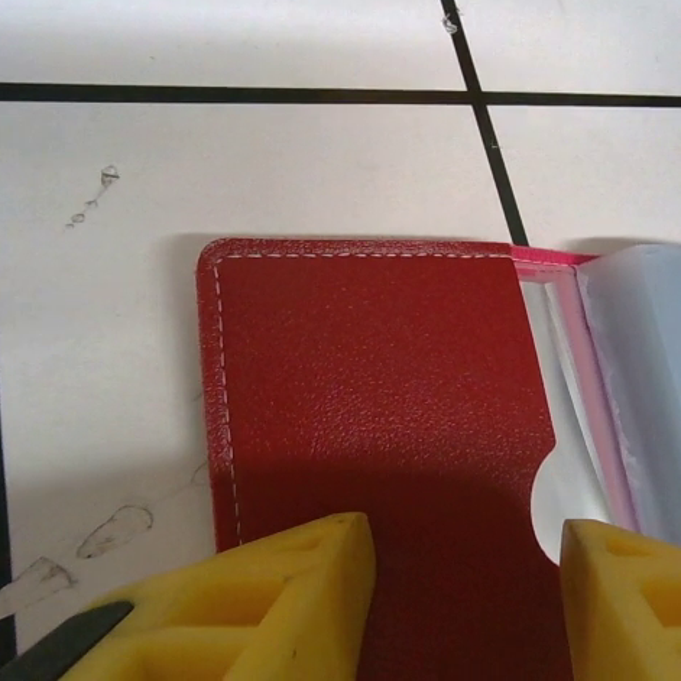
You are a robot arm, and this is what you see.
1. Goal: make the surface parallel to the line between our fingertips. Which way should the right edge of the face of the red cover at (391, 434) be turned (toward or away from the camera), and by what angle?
turn it 18° toward the camera
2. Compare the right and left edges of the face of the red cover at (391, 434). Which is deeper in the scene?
right
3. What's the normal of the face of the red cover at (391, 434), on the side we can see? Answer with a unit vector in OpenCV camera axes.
x=0.12, y=-0.26, z=-0.96
